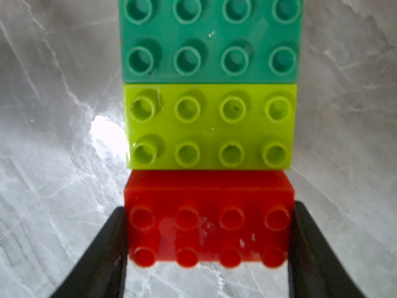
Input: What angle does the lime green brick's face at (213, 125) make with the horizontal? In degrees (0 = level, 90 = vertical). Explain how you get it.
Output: Normal (right, down, forward): (0.02, 0.40, -0.92)
Up: (0.03, 0.42, -0.91)
Result: 2°
